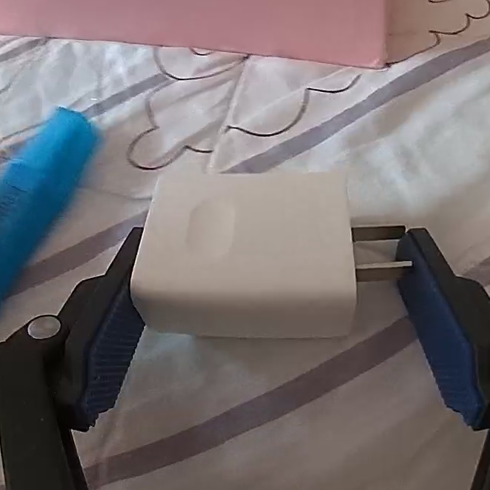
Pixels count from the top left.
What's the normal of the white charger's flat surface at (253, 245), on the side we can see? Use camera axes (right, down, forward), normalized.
[-0.11, -0.58, -0.81]

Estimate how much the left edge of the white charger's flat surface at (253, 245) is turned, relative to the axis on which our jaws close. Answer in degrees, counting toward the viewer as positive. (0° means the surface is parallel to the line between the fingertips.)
-4

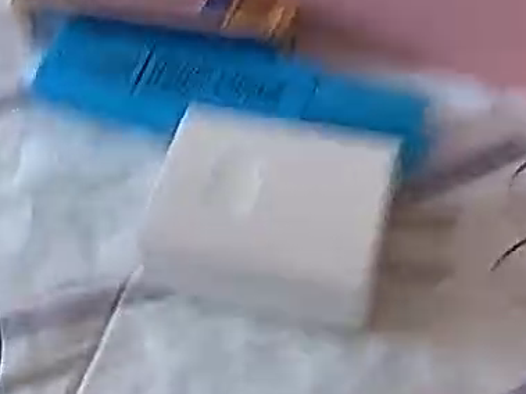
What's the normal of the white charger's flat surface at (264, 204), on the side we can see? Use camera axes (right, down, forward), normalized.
[-0.09, -0.52, -0.85]

